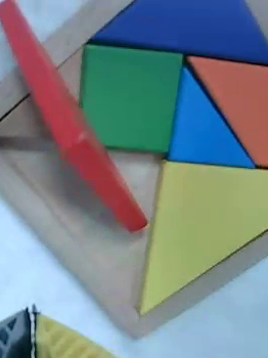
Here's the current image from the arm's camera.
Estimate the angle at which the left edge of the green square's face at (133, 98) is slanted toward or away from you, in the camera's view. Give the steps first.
Normal (right, down, forward): [0.10, 0.19, -0.98]
Result: 6° toward me

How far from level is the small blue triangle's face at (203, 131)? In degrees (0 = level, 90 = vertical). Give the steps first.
Normal (right, down, forward): [0.13, 0.28, -0.95]
Up: [0.09, 0.21, -0.97]
Result: 5°

